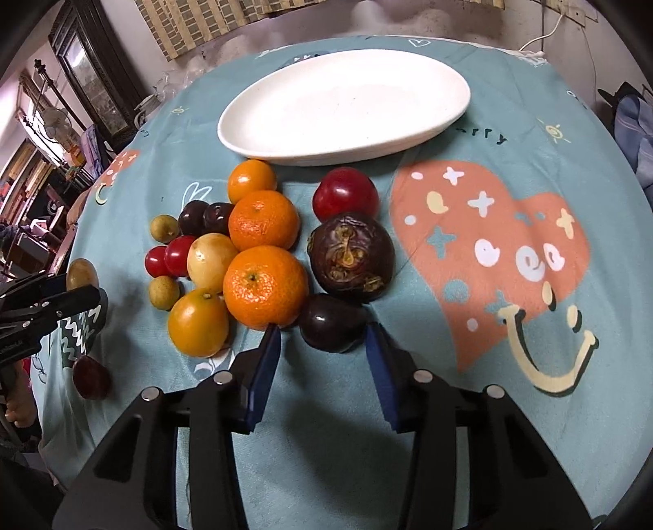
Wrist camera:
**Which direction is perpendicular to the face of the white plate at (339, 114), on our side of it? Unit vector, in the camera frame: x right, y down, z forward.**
[-0.23, -0.43, -0.87]

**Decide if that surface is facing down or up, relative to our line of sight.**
Up.

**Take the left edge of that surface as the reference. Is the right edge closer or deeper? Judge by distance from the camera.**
Closer.

